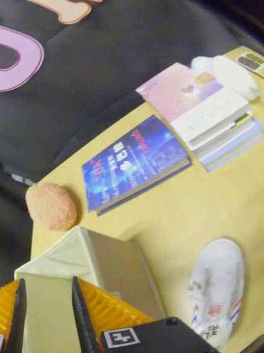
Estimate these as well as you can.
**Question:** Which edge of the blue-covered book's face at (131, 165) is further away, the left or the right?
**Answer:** Left.

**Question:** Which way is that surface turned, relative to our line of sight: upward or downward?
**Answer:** Up.

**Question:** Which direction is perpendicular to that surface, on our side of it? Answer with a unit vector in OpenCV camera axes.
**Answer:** x=-0.52, y=-0.44, z=-0.73

